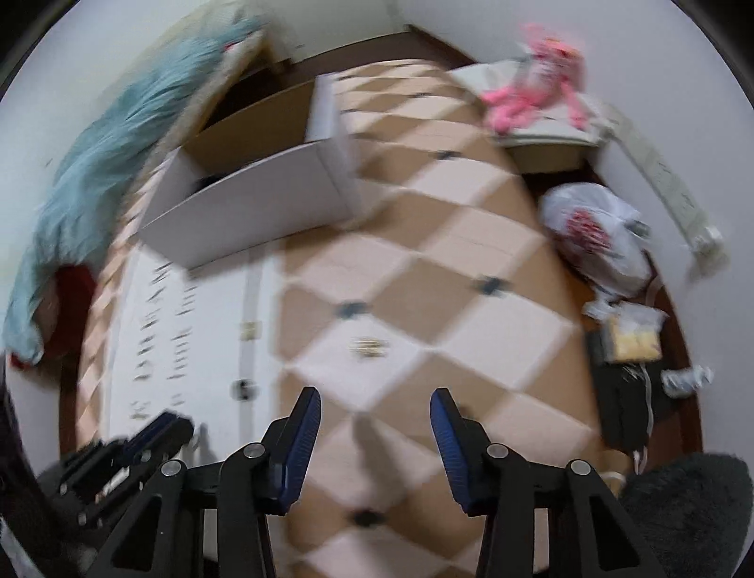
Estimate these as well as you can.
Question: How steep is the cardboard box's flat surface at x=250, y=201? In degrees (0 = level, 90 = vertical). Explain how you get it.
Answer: Normal (right, down, forward): (0.09, 0.89, -0.45)
Up: (-0.24, -0.43, -0.87)
Result: 89°

